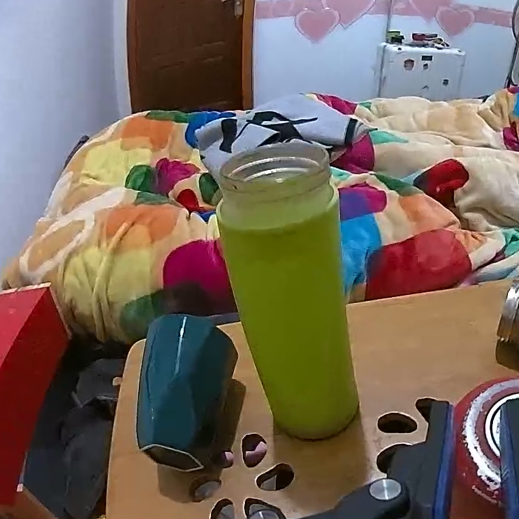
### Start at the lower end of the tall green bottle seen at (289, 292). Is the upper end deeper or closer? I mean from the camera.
Closer.

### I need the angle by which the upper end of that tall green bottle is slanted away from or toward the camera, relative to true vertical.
2° away.

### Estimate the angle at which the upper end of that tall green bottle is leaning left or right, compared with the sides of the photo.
8° left.

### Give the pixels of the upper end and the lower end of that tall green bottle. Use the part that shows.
(277, 144) and (319, 438)

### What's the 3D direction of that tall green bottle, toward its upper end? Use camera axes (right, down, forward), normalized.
[-0.15, -0.85, -0.50]

